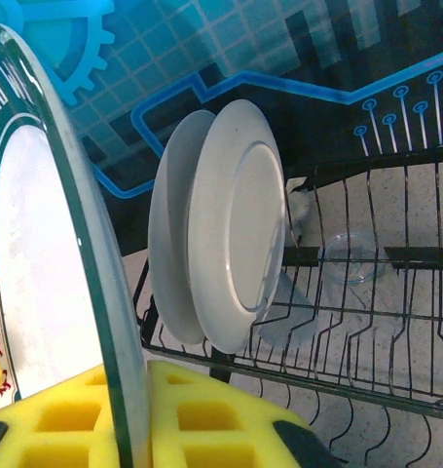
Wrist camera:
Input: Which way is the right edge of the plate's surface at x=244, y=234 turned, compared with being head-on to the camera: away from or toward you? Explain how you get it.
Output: Normal (right, down, forward): [0.91, 0.06, -0.42]
Result: Away from me
